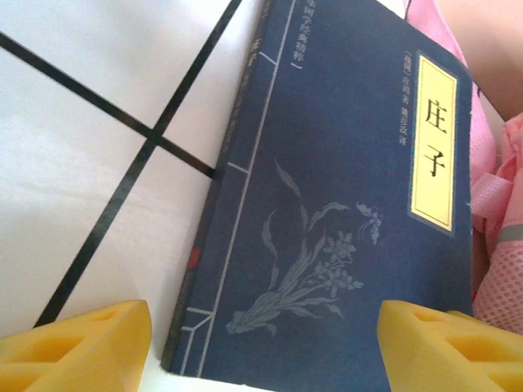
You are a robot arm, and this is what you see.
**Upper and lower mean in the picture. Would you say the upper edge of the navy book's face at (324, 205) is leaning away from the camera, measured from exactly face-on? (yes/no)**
yes

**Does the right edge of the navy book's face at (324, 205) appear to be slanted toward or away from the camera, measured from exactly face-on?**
away from the camera

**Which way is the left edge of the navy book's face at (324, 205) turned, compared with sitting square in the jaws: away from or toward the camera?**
toward the camera

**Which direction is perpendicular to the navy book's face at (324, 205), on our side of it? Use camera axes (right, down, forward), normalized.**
(0.42, -0.22, -0.88)

